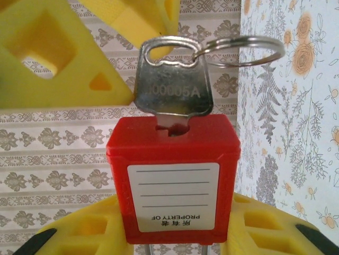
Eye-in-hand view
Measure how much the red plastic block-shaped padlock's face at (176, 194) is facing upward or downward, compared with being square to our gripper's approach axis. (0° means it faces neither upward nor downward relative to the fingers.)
2° downward

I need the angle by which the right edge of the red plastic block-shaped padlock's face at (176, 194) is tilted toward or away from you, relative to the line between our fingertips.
1° away from me

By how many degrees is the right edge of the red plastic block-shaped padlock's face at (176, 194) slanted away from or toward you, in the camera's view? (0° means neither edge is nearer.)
3° away from me

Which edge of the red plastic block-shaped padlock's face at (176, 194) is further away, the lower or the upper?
the lower edge

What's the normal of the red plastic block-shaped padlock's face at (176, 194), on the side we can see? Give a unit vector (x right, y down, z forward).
[0.00, 0.47, -0.88]

